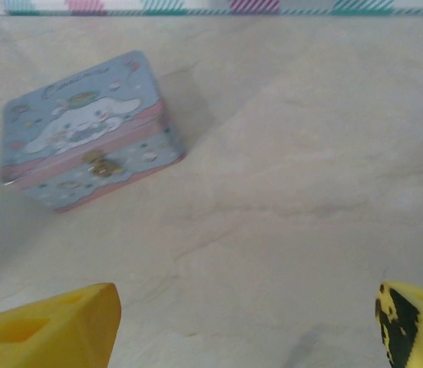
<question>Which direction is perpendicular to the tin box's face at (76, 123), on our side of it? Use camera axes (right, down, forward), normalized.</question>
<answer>x=-0.24, y=-0.49, z=-0.84</answer>
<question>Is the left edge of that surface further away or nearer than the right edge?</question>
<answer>Further away.</answer>
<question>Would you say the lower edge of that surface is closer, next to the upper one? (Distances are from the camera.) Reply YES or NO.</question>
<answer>YES</answer>
